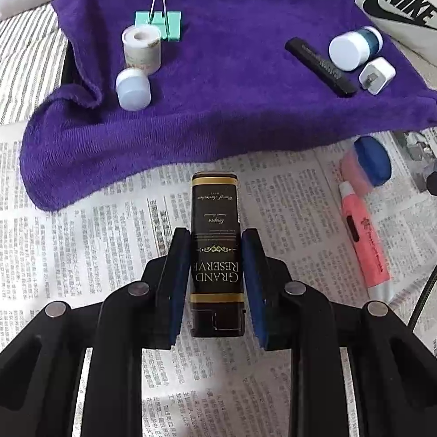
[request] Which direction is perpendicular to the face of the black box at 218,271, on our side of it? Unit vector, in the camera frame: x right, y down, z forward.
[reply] [0.01, -0.29, -0.96]
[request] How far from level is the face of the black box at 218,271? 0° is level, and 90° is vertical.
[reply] 8 degrees
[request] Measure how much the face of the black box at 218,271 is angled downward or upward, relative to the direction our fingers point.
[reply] up by 43 degrees
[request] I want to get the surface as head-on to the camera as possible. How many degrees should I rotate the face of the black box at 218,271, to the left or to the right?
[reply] turn it left by 1 degree
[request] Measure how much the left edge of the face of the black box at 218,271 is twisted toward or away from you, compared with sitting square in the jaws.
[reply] away by 1 degree
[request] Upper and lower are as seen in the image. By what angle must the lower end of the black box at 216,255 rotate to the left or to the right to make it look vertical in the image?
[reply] turn it left by 1 degree
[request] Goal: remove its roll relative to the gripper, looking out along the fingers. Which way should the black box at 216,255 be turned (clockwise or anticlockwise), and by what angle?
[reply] turn it clockwise by 1 degree
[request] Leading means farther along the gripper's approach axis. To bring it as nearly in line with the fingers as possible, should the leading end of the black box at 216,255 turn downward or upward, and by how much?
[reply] turn it down by 47 degrees
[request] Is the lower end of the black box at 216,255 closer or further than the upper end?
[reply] closer
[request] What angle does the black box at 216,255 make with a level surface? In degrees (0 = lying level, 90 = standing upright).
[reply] 1 degree
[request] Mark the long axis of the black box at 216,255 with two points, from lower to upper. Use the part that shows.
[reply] 217,337 and 215,172
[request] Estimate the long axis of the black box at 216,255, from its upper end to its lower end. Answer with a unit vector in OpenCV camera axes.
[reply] [0.02, 0.96, -0.29]
